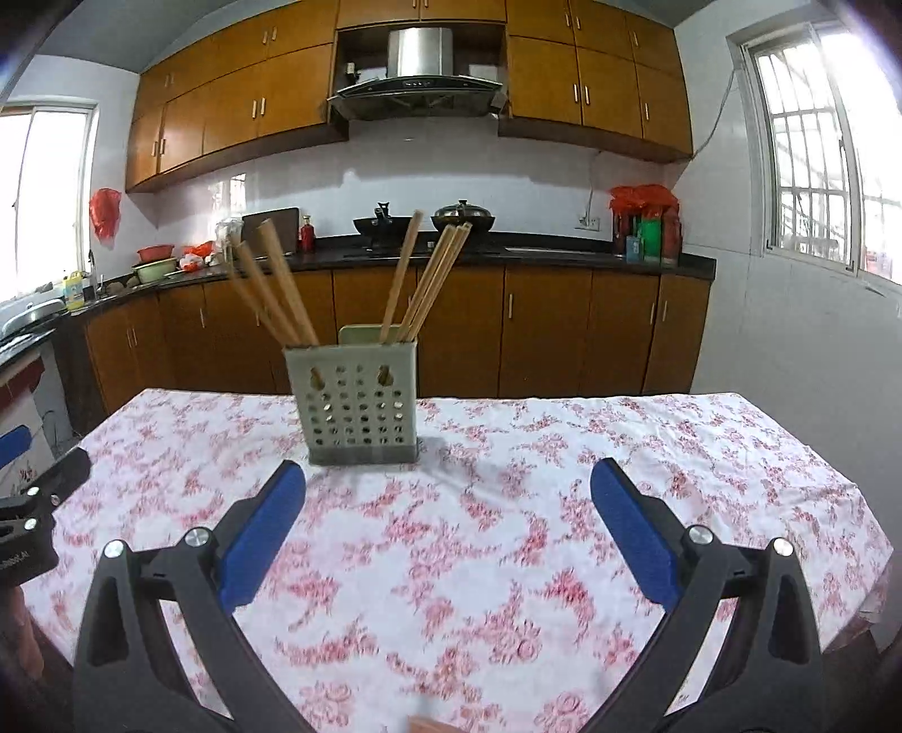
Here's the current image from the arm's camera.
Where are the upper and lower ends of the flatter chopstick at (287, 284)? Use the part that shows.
(263, 221) and (314, 347)
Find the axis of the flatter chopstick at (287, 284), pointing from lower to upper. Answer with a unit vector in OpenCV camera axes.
(-0.32, -0.87, -0.37)
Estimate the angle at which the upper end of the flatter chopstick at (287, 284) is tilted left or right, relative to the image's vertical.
Left by 22°.
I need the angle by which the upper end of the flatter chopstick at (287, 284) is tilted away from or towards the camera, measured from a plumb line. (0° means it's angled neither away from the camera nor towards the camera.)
Away by 9°.
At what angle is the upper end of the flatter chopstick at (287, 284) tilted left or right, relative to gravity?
Left by 18°.
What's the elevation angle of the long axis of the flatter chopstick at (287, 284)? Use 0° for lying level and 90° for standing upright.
71°.
